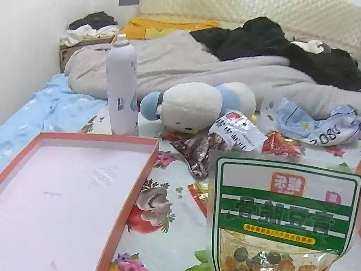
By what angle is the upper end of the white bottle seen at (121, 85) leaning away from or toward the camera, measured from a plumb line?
Away by 2 degrees.

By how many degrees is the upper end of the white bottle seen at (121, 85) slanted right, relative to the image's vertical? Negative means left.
-2

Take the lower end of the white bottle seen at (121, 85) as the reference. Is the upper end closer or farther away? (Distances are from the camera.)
Closer.

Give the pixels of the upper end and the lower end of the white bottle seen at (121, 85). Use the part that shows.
(122, 33) and (125, 137)

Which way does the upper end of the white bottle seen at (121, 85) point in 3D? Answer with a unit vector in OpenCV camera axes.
[-0.02, -0.88, -0.47]

